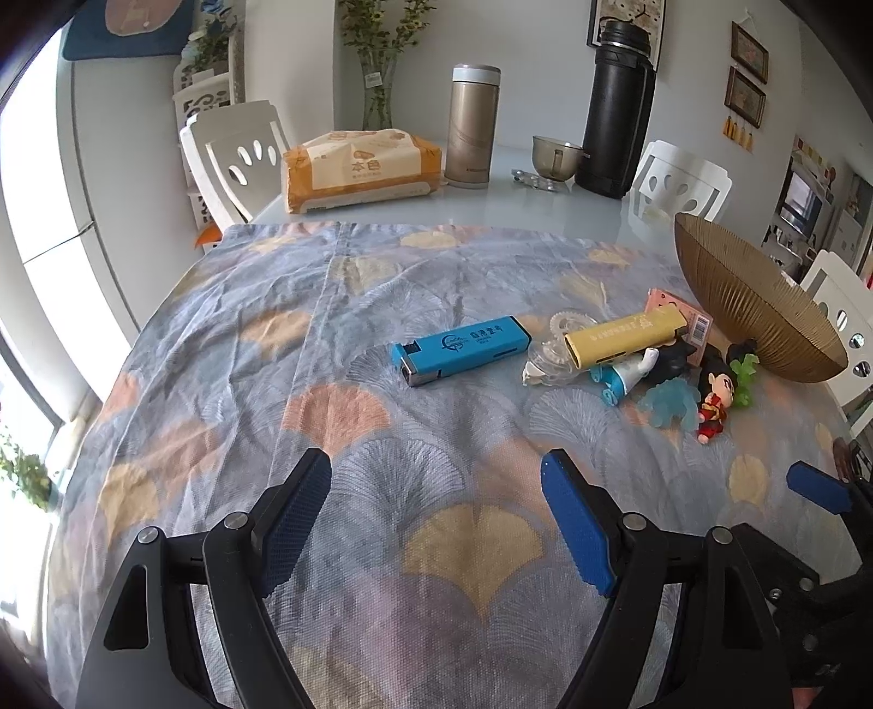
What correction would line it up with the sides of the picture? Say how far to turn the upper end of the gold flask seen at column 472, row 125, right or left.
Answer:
turn it 6° left
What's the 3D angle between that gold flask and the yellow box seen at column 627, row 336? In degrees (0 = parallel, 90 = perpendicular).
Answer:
69°
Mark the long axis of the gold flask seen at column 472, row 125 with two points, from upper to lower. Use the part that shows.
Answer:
column 478, row 64 and column 465, row 188
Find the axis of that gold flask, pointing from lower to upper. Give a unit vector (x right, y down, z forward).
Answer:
(0.08, -0.73, -0.68)
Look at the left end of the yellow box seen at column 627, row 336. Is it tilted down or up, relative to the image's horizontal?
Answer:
down
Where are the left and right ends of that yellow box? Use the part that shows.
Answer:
column 567, row 354 and column 685, row 317
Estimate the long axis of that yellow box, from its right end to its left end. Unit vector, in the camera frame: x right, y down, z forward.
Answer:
(-0.95, 0.28, 0.12)
